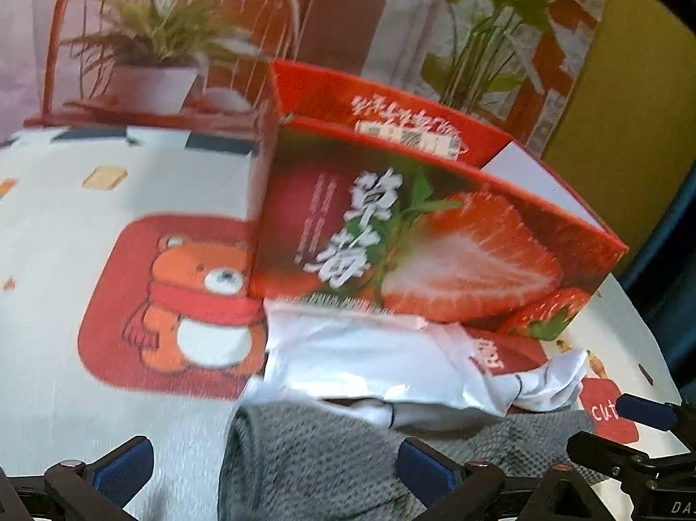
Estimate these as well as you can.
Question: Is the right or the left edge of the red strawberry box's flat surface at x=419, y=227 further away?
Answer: right

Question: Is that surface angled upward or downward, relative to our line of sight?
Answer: down

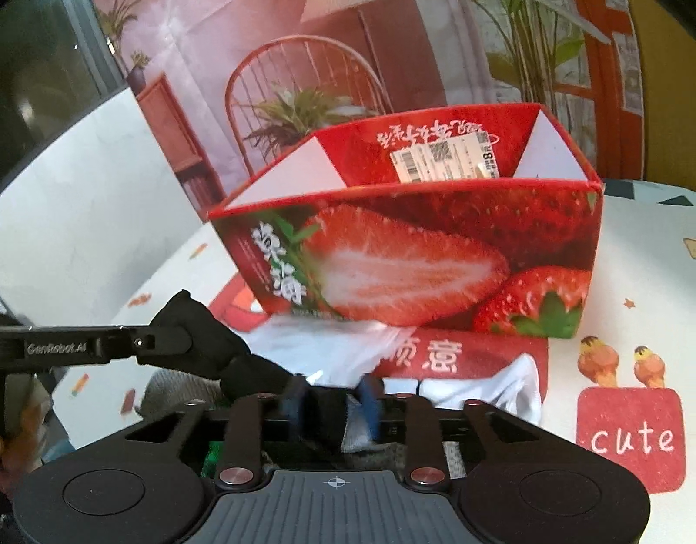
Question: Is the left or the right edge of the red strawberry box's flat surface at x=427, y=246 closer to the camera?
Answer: right

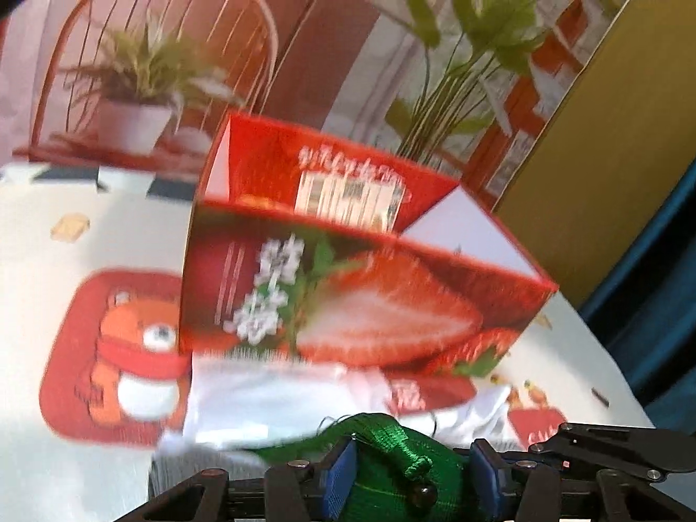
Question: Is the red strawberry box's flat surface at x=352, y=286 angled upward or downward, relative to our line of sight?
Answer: down

